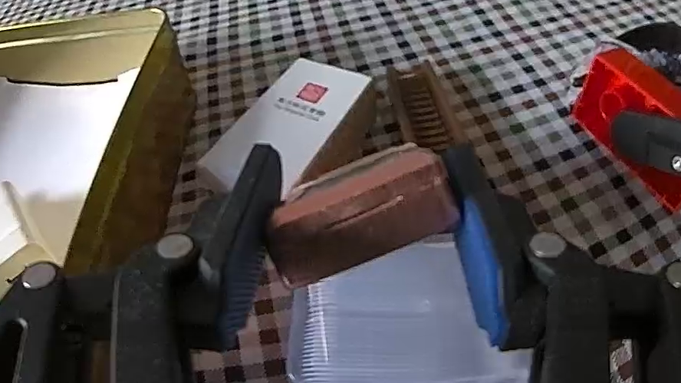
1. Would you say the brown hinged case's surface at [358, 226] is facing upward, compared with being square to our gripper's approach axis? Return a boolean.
True
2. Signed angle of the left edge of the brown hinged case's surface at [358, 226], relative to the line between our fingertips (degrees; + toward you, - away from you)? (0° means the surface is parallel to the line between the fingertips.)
0
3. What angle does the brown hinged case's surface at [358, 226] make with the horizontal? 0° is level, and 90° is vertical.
50 deg.
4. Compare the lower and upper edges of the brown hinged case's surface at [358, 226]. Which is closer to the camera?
The upper edge.
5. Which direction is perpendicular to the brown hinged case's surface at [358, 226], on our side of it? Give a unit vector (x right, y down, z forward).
(-0.02, 0.22, -0.98)
